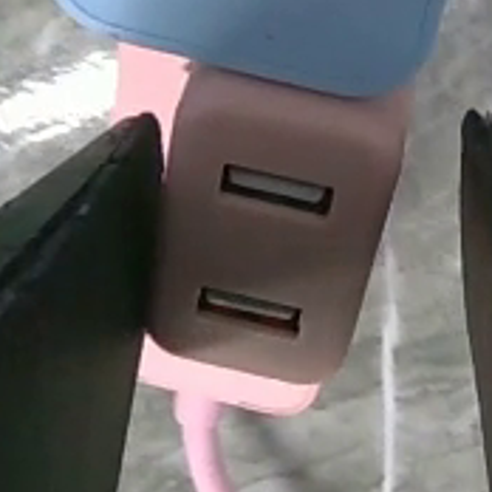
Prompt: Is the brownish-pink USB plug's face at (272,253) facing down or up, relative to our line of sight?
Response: Down

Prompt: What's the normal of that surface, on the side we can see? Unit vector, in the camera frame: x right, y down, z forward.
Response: x=-0.14, y=0.58, z=-0.80

